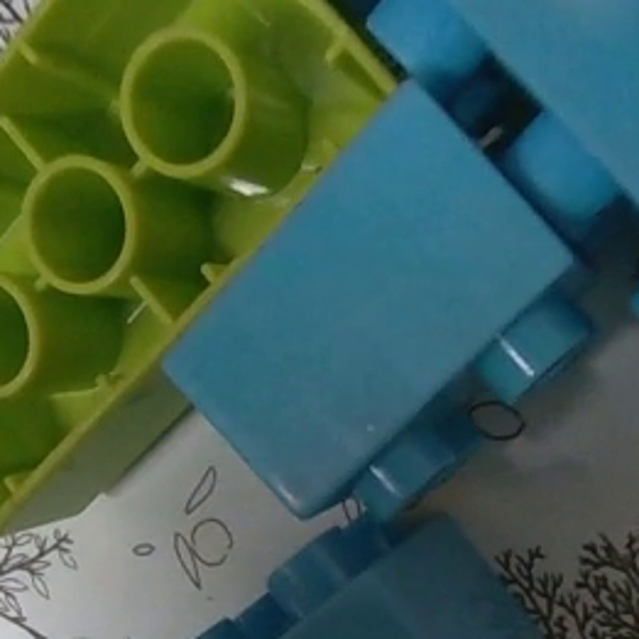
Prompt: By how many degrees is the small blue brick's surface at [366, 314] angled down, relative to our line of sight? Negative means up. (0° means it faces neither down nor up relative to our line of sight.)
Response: -1

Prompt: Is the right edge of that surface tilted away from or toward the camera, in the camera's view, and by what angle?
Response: 17° toward the camera

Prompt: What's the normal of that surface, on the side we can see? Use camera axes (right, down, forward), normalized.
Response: (-0.33, 0.00, -0.94)

